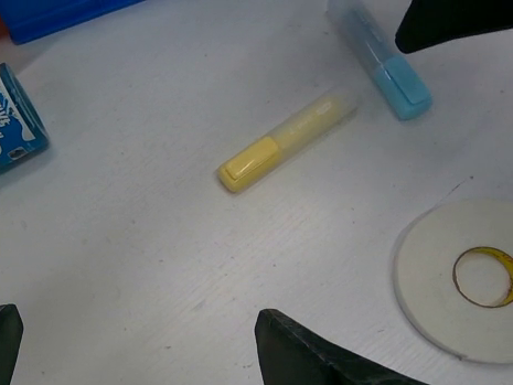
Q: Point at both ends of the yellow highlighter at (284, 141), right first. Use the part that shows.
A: (353, 92) and (223, 184)
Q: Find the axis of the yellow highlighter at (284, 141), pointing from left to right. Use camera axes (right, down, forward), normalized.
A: (0.76, -0.54, 0.36)
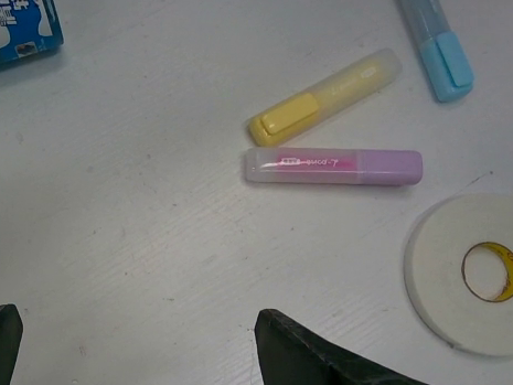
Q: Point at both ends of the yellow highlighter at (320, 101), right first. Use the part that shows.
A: (399, 60) and (252, 137)
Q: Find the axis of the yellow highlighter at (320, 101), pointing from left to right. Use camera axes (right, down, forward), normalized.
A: (0.79, -0.43, 0.43)
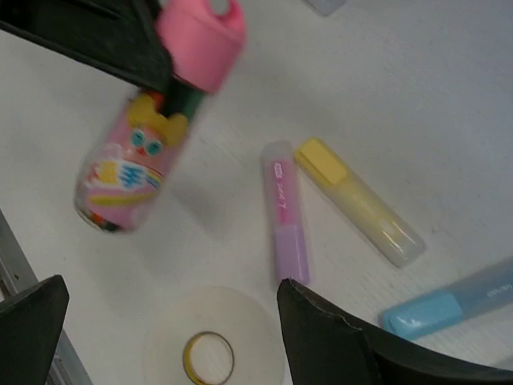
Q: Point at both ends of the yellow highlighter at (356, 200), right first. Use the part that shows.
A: (415, 258) and (301, 146)
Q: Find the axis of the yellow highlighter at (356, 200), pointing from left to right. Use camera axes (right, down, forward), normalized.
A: (0.63, 0.70, -0.34)
